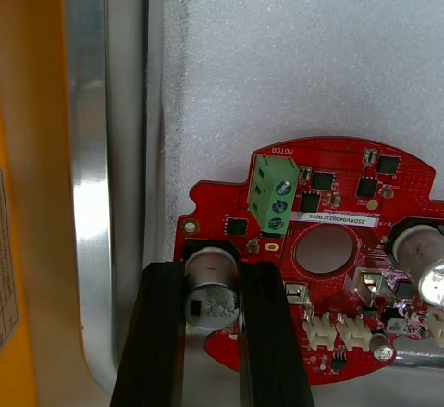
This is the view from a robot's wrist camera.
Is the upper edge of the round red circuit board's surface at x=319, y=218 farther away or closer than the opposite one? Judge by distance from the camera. Closer.
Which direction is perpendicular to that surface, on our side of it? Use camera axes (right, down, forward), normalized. [0.04, 0.47, -0.88]
